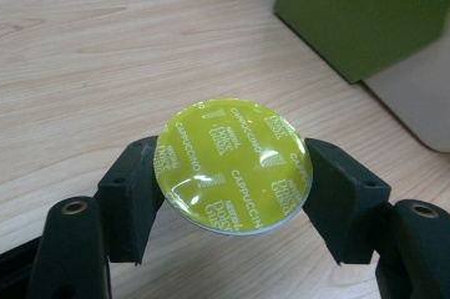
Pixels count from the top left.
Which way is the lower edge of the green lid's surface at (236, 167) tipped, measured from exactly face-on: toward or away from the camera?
Toward the camera

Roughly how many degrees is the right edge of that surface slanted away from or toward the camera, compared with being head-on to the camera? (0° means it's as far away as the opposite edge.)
Away from the camera by 6°

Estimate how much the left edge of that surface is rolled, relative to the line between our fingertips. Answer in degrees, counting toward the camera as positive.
-1

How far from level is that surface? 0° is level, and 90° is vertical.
8°

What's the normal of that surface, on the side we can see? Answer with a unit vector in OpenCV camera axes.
x=0.05, y=-0.56, z=-0.83

